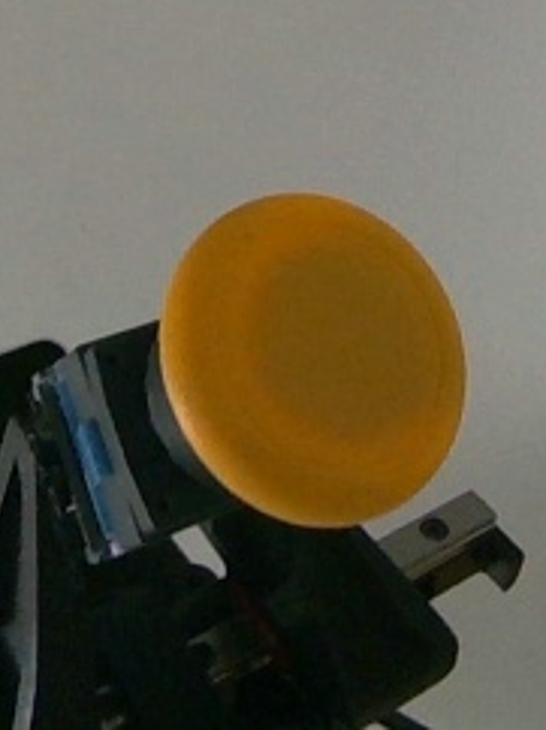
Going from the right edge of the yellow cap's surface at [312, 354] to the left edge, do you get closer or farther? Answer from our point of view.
Closer

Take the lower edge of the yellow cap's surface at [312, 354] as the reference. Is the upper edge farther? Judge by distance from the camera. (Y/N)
Y

